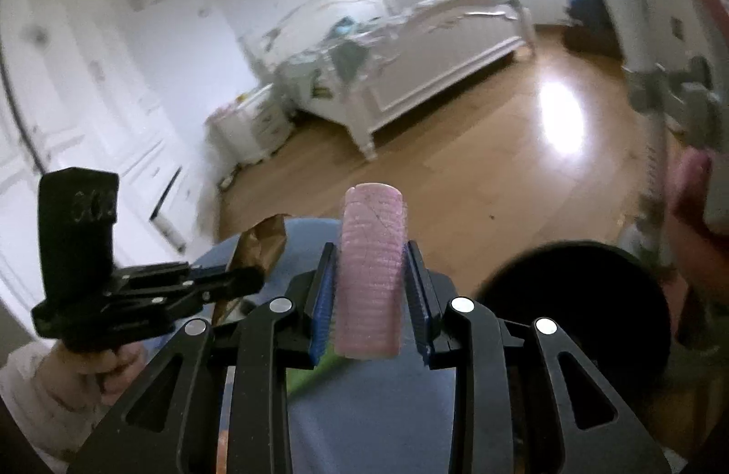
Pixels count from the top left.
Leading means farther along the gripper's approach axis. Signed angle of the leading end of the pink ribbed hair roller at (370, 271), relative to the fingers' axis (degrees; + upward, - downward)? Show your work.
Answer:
Ends: upper (372, 183); lower (367, 359)
Axis, lower to upper (right, down, forward): [0.03, -0.96, 0.27]
Fingers: [0.00, -0.43, 0.90]
Result: 49
